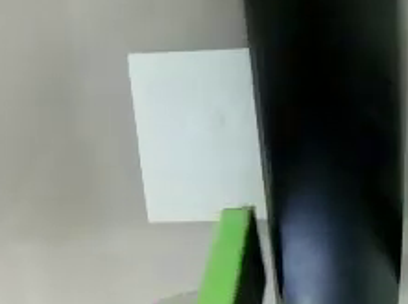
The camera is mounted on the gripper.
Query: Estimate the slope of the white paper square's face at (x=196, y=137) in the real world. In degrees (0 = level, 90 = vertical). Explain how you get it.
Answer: Normal (right, down, forward): [-0.07, 0.41, -0.91]
Up: [-0.06, 0.41, -0.91]
Result: 0 deg.
